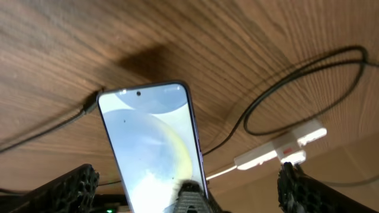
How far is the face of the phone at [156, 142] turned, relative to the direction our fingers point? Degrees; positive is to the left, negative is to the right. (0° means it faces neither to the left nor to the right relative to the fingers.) 10
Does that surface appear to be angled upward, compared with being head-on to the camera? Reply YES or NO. NO
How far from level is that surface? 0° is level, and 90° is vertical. 43 degrees.
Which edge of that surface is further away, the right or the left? The left edge.
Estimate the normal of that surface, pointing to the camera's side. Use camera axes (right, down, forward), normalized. [-0.18, 0.32, -0.93]
